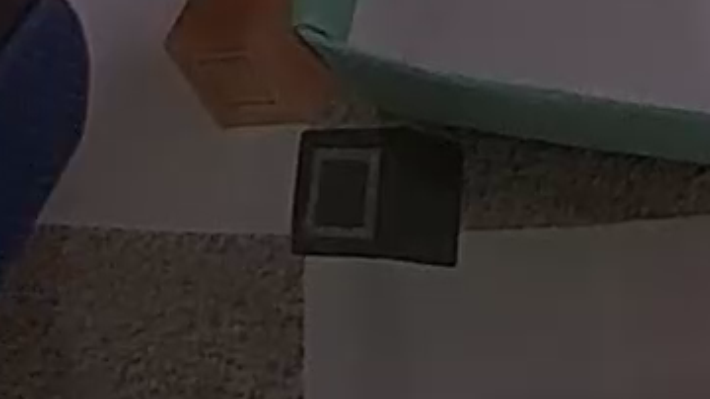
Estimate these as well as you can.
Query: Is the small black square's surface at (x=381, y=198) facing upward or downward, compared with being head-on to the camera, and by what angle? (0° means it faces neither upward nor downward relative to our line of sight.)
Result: 12 degrees up
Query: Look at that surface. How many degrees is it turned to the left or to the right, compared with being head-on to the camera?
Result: 14 degrees left
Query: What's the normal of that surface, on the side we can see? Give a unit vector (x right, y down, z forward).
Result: [-0.26, -0.20, -0.94]
